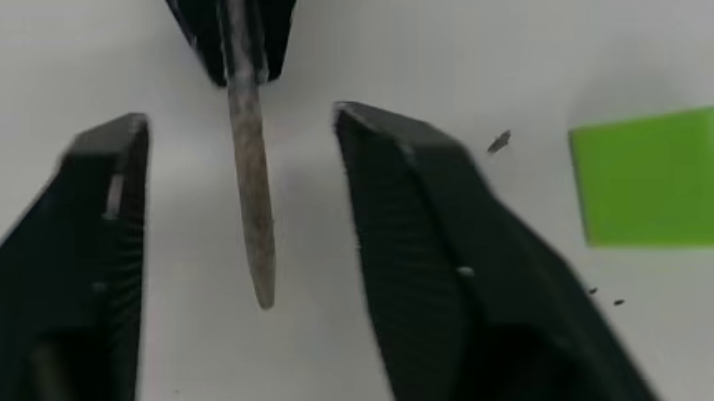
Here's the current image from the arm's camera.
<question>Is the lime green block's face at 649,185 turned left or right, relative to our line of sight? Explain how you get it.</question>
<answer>Normal (right, down, forward): (-0.69, 0.06, -0.72)
Result: left</answer>
